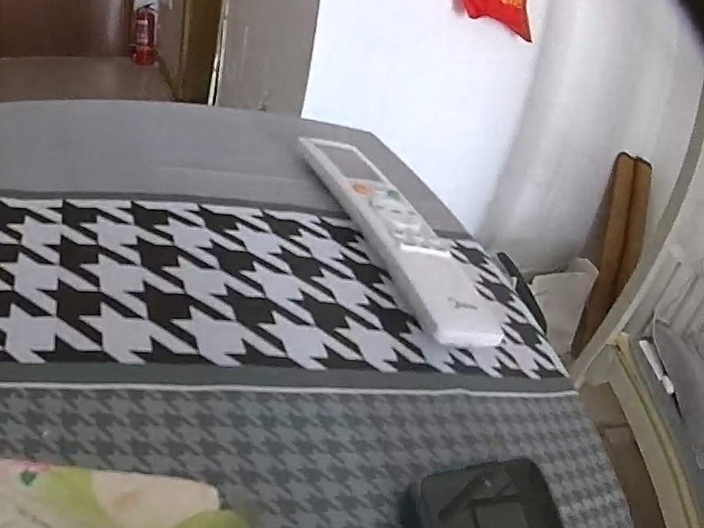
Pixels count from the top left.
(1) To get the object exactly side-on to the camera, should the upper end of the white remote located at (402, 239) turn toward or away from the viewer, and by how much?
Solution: turn it toward the viewer by 45 degrees
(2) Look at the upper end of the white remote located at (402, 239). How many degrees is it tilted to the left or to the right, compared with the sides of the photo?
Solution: left by 38 degrees
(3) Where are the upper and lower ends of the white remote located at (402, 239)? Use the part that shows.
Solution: (306, 131) and (482, 359)
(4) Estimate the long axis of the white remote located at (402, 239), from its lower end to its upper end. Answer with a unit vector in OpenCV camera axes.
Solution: [-0.40, -0.61, 0.68]
